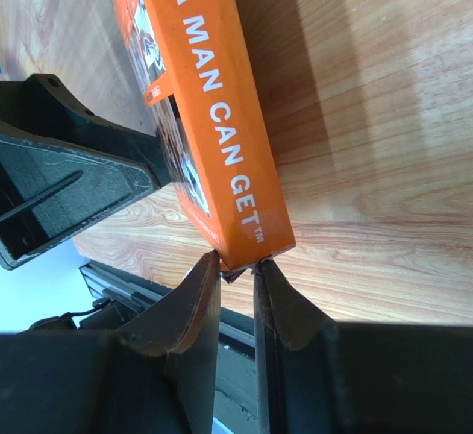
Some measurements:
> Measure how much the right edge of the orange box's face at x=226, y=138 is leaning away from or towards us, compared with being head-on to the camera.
12 deg away from us
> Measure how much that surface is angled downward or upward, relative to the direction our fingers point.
40 deg upward
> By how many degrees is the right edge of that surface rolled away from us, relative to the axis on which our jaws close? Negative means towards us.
14
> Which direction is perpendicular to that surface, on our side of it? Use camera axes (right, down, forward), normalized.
[0.23, 0.18, -0.96]
